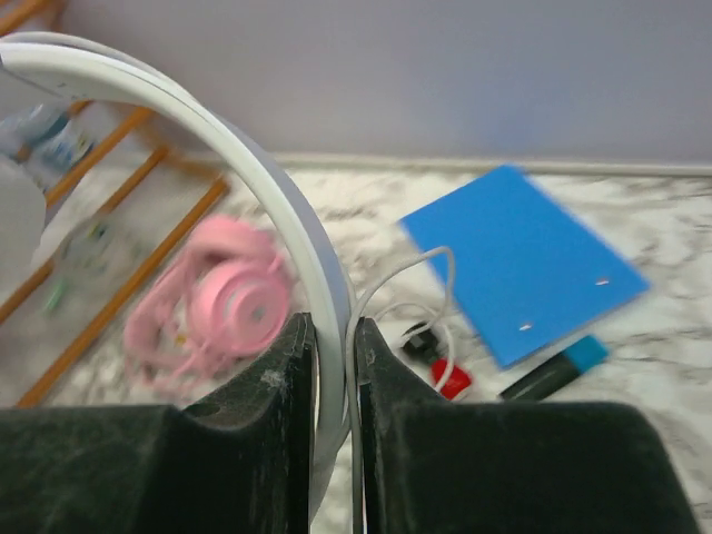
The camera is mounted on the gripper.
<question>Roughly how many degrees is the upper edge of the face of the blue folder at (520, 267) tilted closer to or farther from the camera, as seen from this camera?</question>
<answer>Farther from the camera by 35°.</answer>
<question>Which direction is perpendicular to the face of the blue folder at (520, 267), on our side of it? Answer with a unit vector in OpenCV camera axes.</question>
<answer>x=-0.30, y=-0.57, z=-0.76</answer>
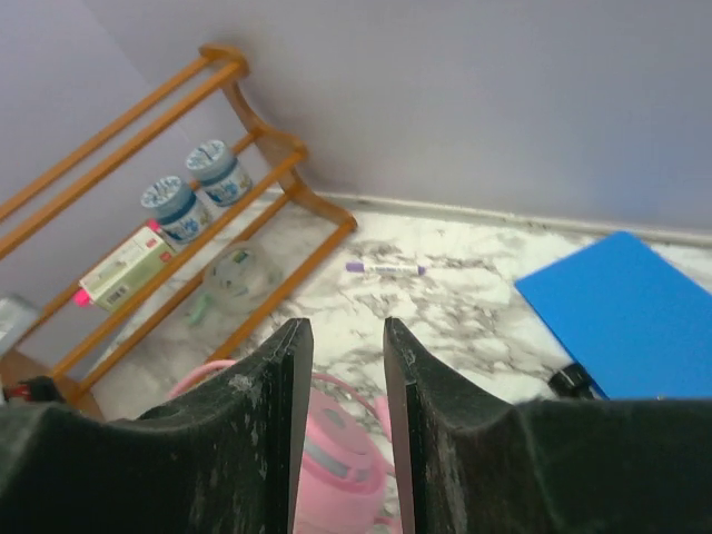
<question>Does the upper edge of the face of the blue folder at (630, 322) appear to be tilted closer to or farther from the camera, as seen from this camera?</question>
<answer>Farther from the camera.</answer>
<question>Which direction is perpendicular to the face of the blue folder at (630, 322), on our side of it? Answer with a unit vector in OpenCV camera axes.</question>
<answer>x=-0.36, y=-0.65, z=-0.67</answer>
